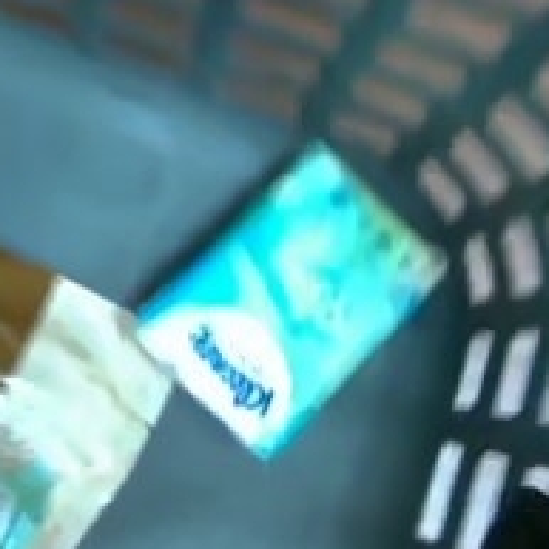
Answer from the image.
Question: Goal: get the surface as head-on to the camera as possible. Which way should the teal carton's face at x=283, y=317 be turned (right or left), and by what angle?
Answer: Turn it 6 degrees left.

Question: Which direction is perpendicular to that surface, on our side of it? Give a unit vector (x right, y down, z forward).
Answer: x=0.10, y=-0.13, z=-0.99

